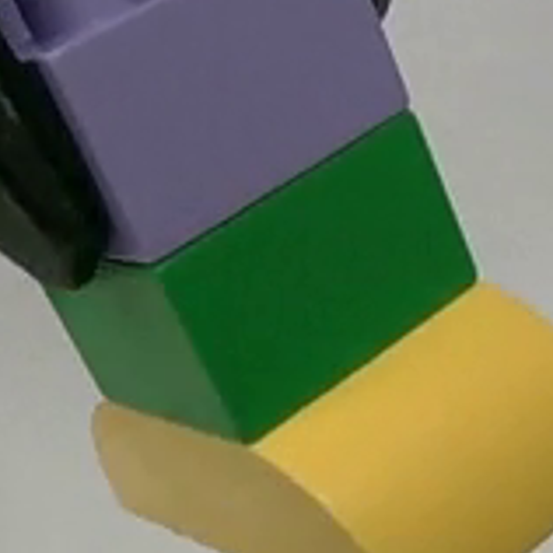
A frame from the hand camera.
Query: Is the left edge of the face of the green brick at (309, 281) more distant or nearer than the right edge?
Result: Nearer.
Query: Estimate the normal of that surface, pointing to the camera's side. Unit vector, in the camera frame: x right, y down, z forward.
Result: x=0.48, y=0.05, z=-0.88
